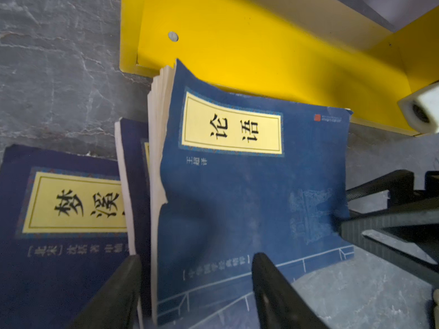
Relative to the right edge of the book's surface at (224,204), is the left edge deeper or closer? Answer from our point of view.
closer
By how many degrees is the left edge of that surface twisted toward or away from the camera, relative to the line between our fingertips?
toward the camera by 27 degrees
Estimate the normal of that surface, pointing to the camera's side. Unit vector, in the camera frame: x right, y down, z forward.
(0.57, -0.15, -0.81)
